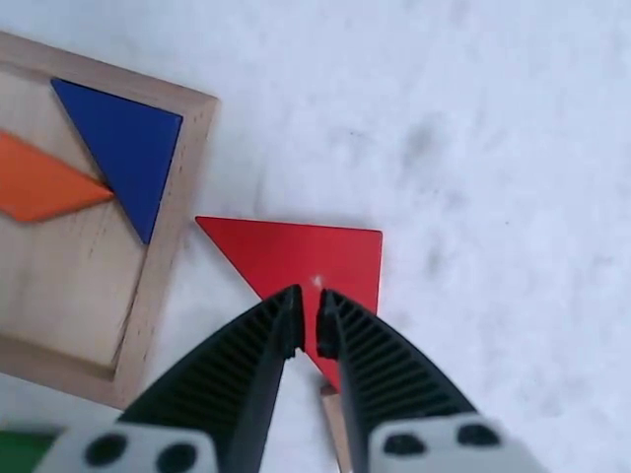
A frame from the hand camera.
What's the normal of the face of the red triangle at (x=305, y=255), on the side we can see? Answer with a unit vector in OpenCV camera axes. [0.02, 0.08, -1.00]
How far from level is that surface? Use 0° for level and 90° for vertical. 1 degree
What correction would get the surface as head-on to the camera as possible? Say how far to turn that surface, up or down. turn it 7 degrees up
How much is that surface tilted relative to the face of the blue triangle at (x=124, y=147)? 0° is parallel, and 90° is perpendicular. 1 degree
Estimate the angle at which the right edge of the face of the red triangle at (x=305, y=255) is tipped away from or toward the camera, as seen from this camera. 0 degrees
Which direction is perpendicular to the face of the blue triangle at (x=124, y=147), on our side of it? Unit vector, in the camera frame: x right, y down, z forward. [0.00, 0.08, -1.00]
